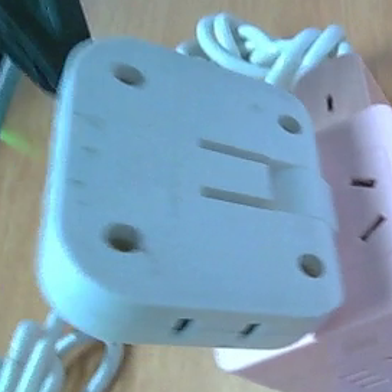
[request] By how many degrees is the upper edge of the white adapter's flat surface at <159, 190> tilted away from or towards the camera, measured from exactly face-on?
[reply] 37 degrees away
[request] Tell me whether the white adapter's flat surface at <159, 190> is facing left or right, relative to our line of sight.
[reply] right
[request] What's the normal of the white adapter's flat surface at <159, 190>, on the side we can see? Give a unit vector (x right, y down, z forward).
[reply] x=0.33, y=-0.58, z=-0.75
